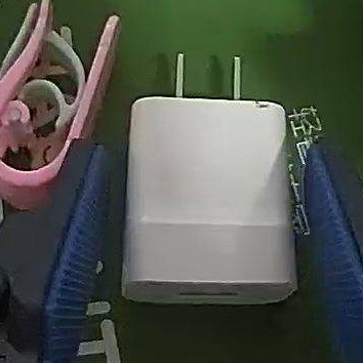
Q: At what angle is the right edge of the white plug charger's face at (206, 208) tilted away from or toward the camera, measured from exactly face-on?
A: 7° away
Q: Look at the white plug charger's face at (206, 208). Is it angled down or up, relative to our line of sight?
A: up
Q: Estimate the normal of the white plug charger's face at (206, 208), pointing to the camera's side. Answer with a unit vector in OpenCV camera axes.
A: [0.08, -0.36, -0.93]
